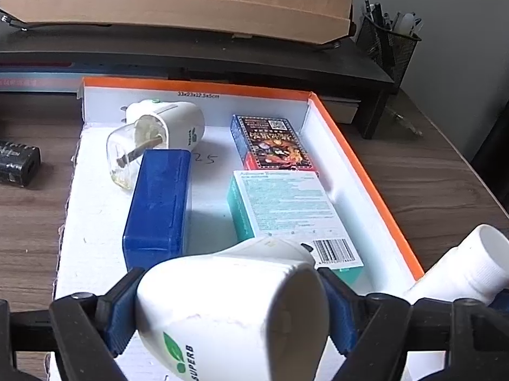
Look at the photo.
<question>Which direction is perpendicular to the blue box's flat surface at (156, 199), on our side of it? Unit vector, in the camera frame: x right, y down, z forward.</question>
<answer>[0.10, -0.75, -0.65]</answer>
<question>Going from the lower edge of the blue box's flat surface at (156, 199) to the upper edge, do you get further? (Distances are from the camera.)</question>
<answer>yep</answer>
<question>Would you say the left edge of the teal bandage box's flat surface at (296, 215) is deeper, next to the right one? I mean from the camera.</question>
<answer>nope</answer>
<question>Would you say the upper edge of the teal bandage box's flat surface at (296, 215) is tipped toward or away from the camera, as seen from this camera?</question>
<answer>away</answer>
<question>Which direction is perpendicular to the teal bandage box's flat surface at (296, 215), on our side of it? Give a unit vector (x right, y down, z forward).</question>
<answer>[0.20, -0.74, -0.64]</answer>
